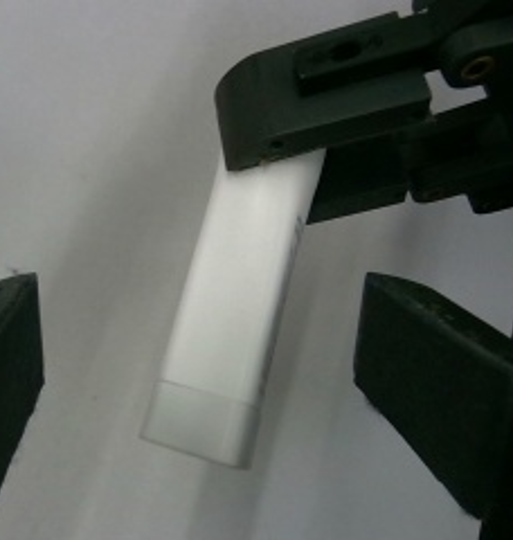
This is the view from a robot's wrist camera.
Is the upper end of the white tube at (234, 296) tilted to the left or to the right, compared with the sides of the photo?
right
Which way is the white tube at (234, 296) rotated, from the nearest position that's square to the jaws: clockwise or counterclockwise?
CW
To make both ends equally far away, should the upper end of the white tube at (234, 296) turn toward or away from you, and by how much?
turn it toward me by 16°
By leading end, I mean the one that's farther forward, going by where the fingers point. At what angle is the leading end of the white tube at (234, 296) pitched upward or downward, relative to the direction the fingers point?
up by 57°
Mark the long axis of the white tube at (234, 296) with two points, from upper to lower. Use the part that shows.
(277, 140) and (191, 453)
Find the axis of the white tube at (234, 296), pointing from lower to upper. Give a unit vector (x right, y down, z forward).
x=0.24, y=-0.92, z=0.31
